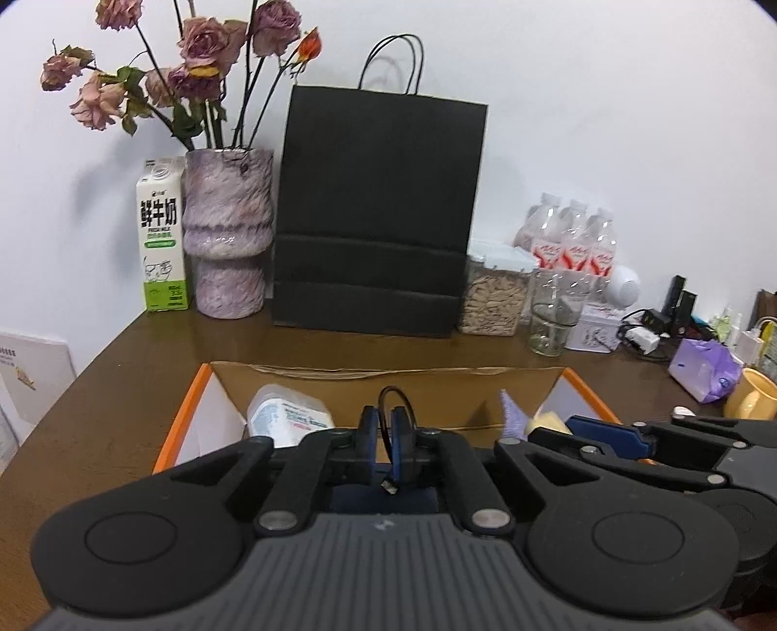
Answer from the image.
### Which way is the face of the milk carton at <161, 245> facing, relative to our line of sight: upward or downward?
downward

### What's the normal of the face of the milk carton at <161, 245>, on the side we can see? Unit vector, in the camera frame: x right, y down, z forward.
x=0.34, y=0.40, z=-0.85

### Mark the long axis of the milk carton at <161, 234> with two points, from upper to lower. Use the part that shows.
<162, 158> and <167, 311>

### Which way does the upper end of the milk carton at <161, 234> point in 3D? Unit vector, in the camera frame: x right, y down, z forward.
x=0.11, y=-0.92, z=-0.37

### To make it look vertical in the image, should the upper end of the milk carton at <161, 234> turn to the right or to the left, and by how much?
turn it 2 degrees to the right

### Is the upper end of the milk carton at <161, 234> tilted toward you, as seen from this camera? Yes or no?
yes

